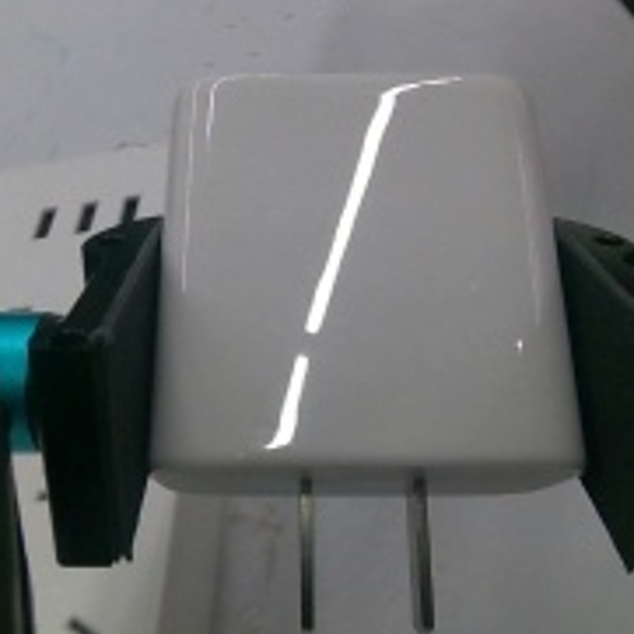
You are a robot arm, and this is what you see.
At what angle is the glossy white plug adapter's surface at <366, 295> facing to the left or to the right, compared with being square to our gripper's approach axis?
Left by 3°
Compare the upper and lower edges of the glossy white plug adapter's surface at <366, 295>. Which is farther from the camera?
Upper
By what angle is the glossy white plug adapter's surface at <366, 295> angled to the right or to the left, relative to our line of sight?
Right by 4°
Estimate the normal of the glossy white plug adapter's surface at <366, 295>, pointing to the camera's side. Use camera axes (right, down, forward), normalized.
(0.00, -0.28, -0.96)
